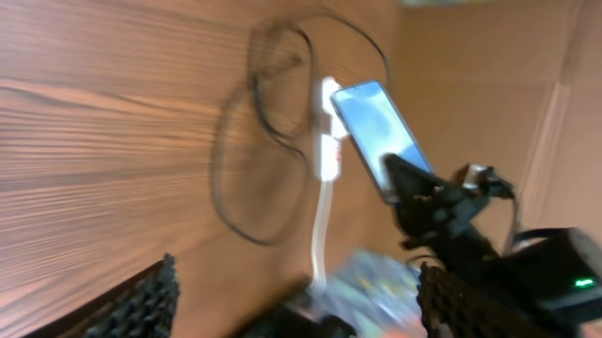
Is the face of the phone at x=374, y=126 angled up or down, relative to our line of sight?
Up
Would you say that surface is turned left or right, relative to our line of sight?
Right
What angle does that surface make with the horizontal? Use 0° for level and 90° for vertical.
61°
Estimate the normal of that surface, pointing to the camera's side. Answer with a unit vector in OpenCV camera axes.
[0.09, -0.34, -0.94]
